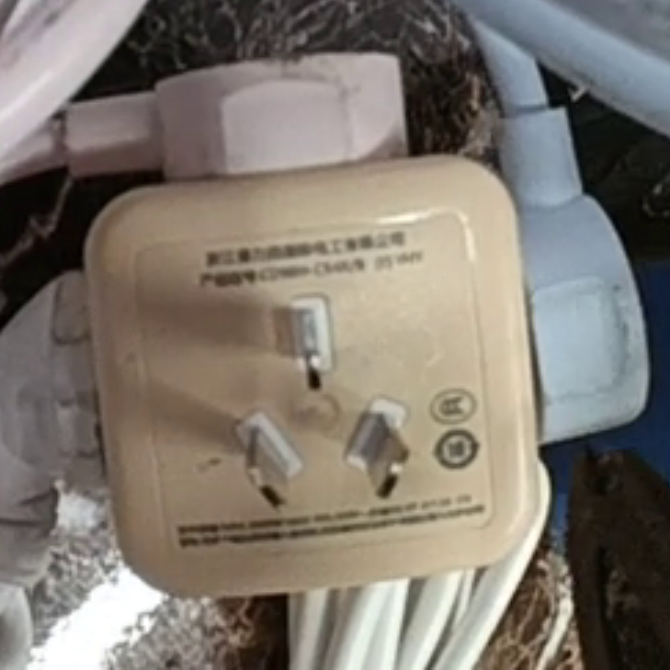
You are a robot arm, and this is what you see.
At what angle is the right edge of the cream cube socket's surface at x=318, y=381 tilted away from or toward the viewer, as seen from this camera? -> 1° away
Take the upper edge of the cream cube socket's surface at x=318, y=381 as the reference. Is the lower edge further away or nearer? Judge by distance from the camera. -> further away
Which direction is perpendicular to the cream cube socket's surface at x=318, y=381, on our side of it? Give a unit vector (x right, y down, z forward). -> x=0.04, y=0.16, z=-0.99
